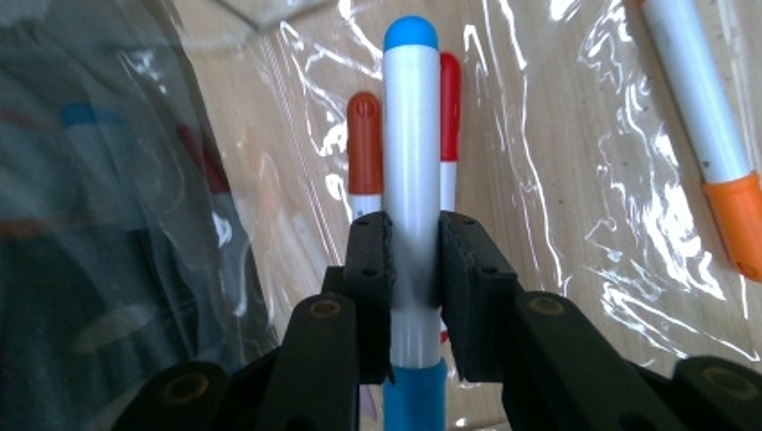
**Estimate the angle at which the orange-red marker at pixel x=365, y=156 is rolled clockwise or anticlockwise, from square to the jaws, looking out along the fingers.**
3° anticlockwise.

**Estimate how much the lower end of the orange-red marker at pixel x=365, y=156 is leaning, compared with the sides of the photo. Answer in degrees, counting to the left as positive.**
-2

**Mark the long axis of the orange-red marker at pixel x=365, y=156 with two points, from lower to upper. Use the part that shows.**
x=367, y=217 and x=362, y=92

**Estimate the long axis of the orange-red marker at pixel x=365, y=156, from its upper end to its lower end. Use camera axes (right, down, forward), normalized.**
(0.04, 0.99, 0.10)

